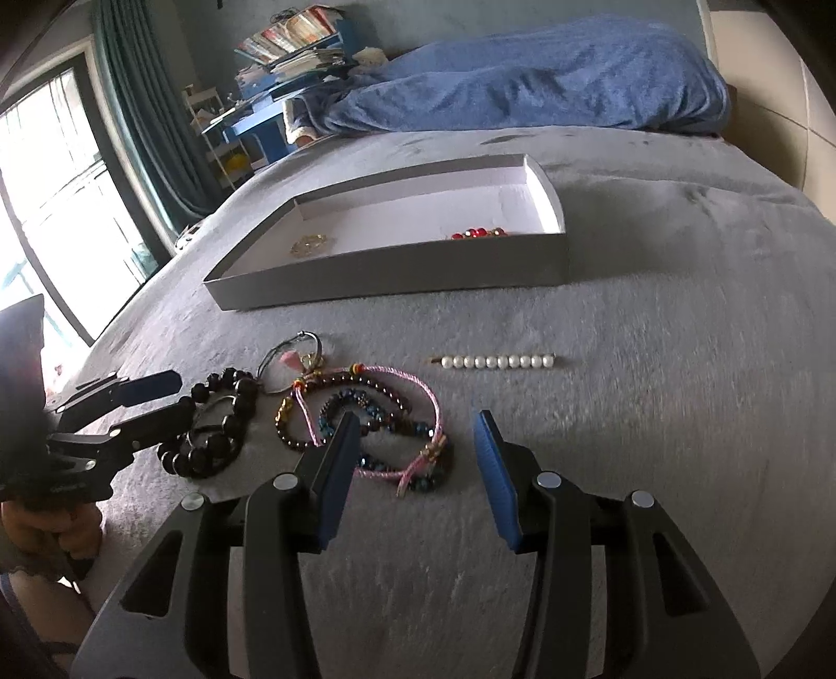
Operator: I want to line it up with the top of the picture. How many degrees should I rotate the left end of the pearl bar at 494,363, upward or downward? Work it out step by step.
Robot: Ends: left 431,363; right 557,362
Result: Turn it up by 1°.
